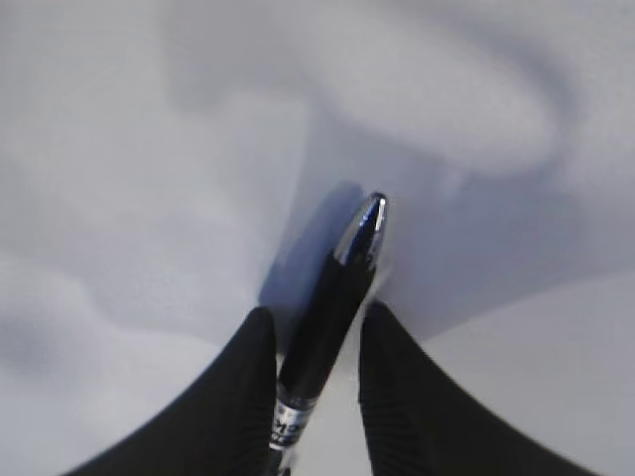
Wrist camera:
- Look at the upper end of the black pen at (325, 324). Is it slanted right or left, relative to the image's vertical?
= right
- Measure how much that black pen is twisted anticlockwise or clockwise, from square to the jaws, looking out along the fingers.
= 19° clockwise
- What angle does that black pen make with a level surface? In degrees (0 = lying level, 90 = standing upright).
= 9°
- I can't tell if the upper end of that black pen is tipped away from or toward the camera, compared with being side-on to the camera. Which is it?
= toward
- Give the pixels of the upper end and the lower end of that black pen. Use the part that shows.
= (378, 192) and (265, 474)
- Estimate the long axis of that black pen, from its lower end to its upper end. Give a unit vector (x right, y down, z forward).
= x=0.33, y=-0.88, z=-0.35
